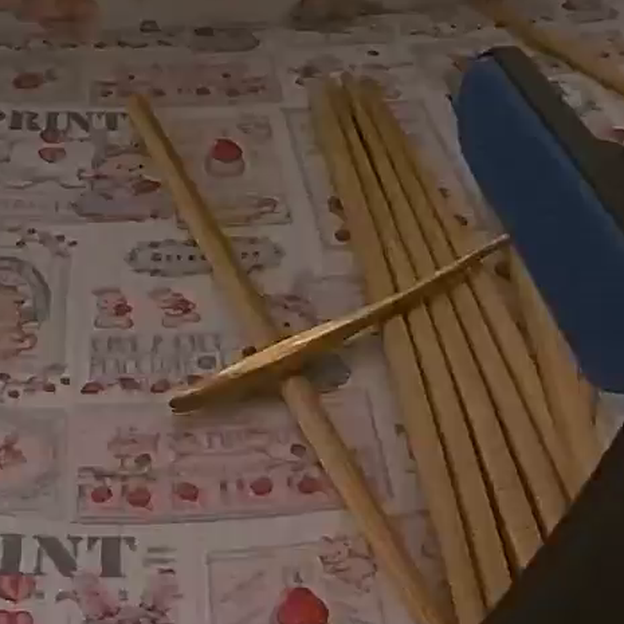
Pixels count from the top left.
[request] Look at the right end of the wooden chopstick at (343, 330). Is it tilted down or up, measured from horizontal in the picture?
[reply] up
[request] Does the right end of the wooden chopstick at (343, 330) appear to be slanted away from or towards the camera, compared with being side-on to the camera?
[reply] away from the camera
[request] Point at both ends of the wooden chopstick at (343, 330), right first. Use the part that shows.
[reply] (508, 237) and (170, 406)
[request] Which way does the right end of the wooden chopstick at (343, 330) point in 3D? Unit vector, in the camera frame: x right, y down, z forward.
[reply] (0.81, -0.38, 0.45)
